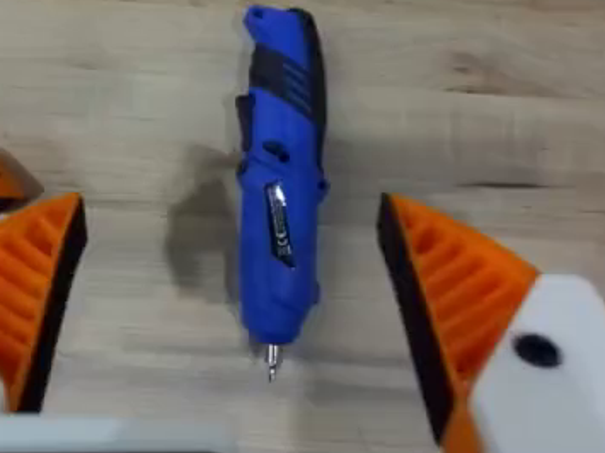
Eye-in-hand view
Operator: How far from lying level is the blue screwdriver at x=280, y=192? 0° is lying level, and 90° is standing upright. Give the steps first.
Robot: Ends: upper x=291, y=6; lower x=270, y=380
Axis, lower to upper (right, down, forward): (0.06, -1.00, -0.01)
Up: (0.11, 0.06, -0.99)
Result: 3 degrees.
